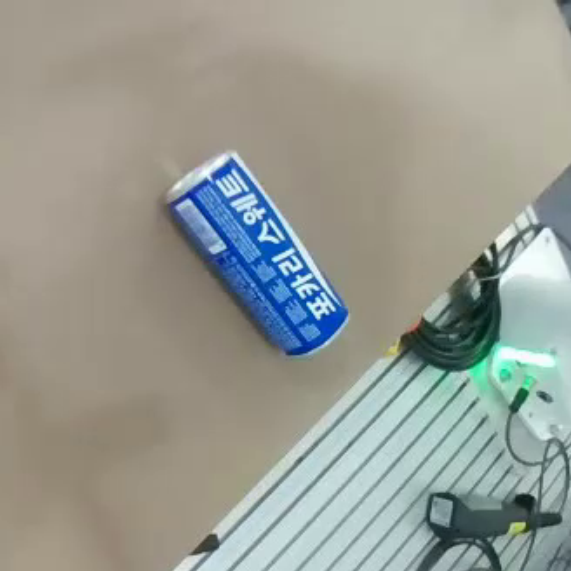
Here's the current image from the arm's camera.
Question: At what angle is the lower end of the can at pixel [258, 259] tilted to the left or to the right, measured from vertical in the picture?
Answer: To the right by 35 degrees.

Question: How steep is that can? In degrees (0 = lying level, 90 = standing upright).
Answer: 2 degrees.

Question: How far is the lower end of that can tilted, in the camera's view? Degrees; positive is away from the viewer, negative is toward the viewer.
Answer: 15

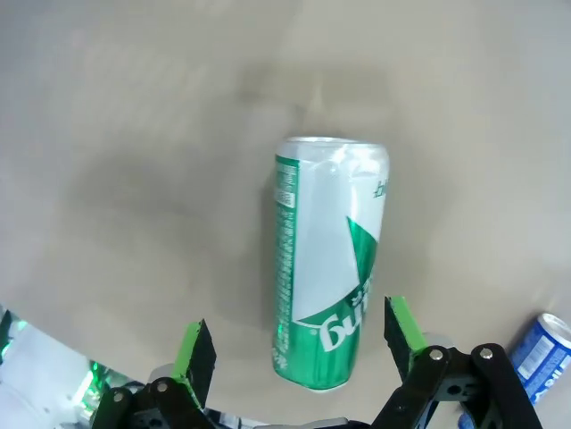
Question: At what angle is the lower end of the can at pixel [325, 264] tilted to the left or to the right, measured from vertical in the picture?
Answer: To the left by 8 degrees.

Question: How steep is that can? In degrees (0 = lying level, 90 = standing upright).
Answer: 3 degrees.

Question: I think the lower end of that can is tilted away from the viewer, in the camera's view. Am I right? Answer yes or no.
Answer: Yes.

